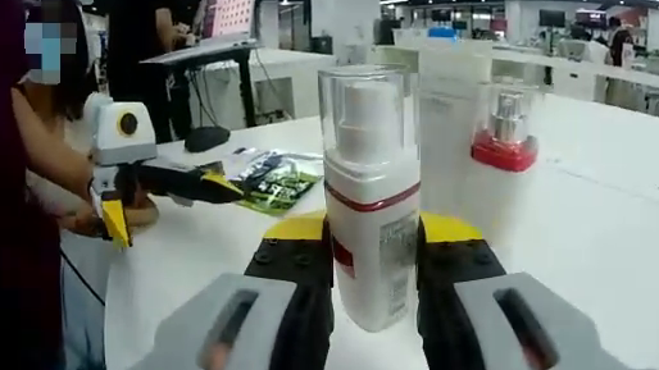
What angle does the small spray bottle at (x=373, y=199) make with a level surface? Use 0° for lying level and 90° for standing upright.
83°
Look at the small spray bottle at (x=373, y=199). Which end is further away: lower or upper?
The lower end
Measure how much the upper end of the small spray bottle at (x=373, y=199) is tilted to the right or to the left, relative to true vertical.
To the left by 3°
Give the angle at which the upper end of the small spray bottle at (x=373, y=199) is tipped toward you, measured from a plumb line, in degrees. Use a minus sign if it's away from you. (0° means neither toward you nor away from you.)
-7
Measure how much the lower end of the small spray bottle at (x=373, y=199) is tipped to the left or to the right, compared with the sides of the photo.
To the right by 4°
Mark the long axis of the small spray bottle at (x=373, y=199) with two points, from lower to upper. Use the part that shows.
(x=382, y=330) and (x=365, y=66)
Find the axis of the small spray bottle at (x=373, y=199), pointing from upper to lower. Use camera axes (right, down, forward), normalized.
(0.10, 0.90, 0.42)
